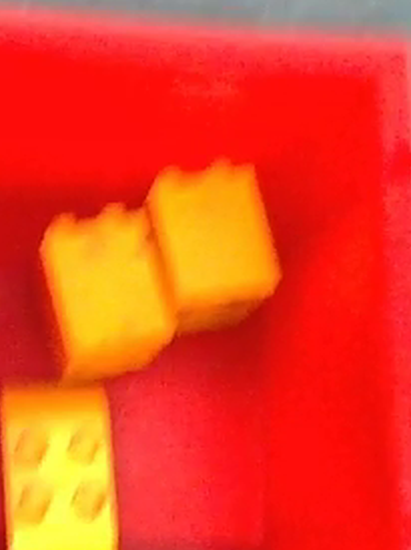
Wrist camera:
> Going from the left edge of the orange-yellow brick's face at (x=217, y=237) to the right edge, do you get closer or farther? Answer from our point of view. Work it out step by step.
Normal (right, down, forward): x=0.28, y=-0.34, z=-0.90
Result: farther
